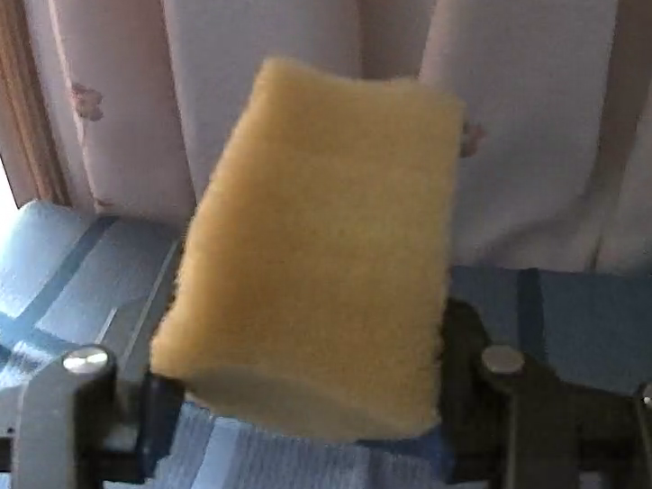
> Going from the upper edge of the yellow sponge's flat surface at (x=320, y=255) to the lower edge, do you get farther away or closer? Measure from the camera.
closer
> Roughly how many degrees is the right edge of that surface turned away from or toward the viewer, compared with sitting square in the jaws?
2 degrees away
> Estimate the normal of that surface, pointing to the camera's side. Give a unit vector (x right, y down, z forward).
x=0.10, y=-0.39, z=-0.91
